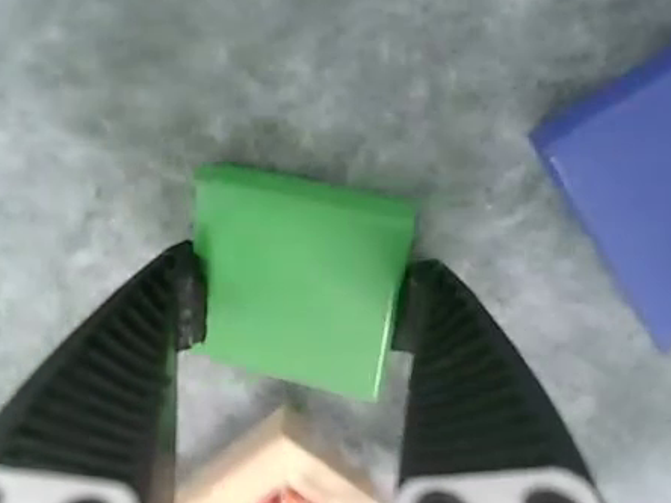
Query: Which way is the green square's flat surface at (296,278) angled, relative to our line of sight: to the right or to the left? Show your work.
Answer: Normal (right, down, forward): (-0.15, 0.45, -0.88)
Result: Left.
